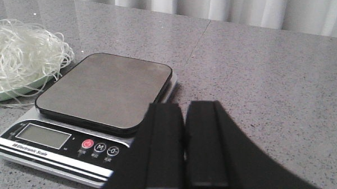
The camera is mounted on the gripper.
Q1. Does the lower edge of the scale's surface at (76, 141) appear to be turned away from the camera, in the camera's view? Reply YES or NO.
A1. NO

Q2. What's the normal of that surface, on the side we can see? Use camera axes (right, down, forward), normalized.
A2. [-0.01, -0.73, -0.68]

